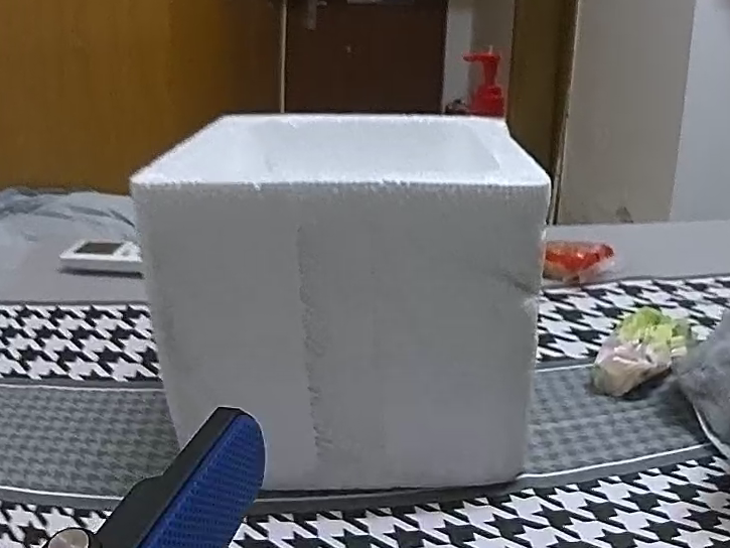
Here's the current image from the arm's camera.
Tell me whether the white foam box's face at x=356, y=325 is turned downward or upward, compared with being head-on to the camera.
Down

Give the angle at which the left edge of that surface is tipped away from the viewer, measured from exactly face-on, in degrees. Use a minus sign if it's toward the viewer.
1

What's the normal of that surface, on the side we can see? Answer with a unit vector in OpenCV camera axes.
x=-0.01, y=0.40, z=-0.92

